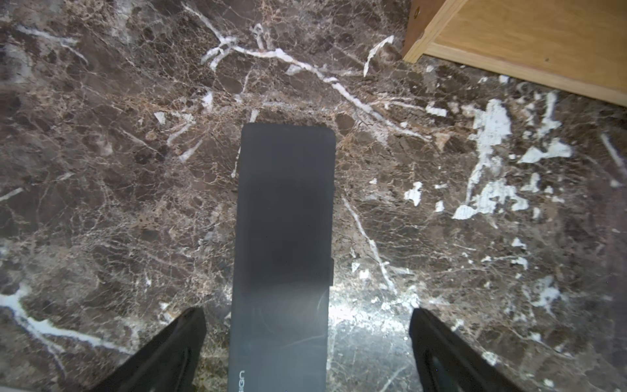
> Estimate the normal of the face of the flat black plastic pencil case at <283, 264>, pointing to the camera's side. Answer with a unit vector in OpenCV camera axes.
x=0.08, y=-0.03, z=-1.00
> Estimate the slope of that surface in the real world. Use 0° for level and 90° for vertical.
0 degrees
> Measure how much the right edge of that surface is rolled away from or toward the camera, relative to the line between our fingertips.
3 degrees away
